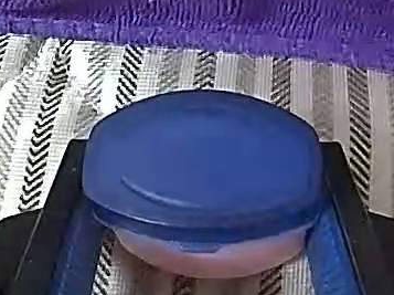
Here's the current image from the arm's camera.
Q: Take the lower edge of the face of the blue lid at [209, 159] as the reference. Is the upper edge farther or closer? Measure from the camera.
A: farther
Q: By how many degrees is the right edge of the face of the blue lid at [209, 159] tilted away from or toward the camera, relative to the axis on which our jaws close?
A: 1° toward the camera
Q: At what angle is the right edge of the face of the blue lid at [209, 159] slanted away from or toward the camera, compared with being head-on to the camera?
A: 1° toward the camera
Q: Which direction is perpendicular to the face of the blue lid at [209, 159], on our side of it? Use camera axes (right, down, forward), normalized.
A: (-0.03, -0.59, -0.81)
